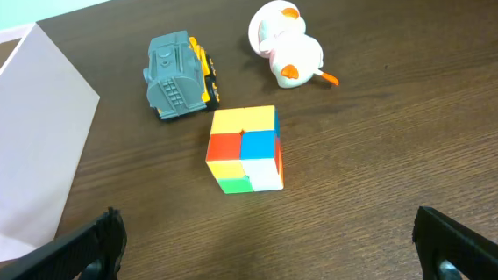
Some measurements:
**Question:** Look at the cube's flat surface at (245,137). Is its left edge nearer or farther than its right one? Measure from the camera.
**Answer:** farther

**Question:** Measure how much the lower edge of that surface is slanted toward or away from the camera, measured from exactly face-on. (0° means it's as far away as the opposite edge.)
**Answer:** 36° toward the camera

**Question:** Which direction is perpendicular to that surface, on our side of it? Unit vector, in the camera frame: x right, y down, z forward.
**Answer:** (-0.21, -0.56, -0.80)

